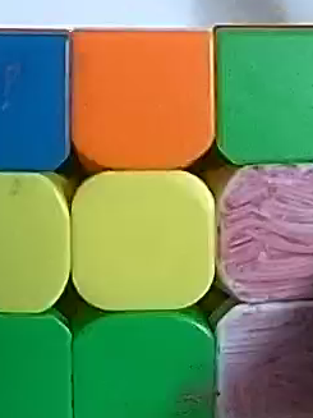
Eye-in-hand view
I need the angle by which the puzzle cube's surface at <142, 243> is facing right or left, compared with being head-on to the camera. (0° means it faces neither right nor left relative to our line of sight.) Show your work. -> Normal (right, down, forward): [0.10, 0.06, -0.99]
Result: 5° right
